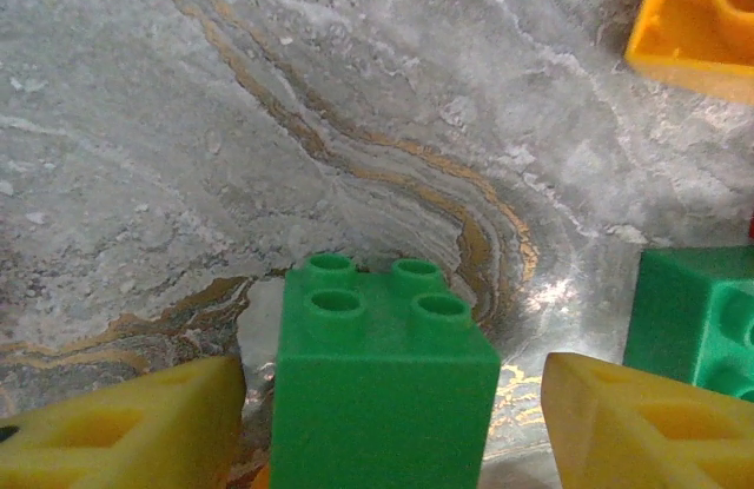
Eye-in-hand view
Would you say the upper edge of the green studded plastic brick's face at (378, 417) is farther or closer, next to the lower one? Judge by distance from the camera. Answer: Closer
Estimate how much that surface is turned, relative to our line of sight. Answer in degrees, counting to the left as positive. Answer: -7
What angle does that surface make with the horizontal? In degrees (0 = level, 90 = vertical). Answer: 5 degrees
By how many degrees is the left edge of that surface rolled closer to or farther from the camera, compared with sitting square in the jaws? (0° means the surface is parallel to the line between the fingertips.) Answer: 7 degrees closer
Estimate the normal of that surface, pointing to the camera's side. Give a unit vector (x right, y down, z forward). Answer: (0.09, 0.37, -0.92)
